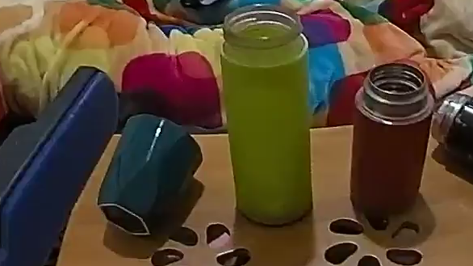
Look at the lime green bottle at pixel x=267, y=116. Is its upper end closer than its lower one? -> Yes.
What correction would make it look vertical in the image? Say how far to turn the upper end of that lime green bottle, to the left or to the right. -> Turn it 5° right.
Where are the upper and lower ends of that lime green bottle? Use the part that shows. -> x=260, y=6 and x=277, y=224
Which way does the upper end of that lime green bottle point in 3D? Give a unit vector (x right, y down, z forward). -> x=-0.08, y=-0.79, z=-0.60
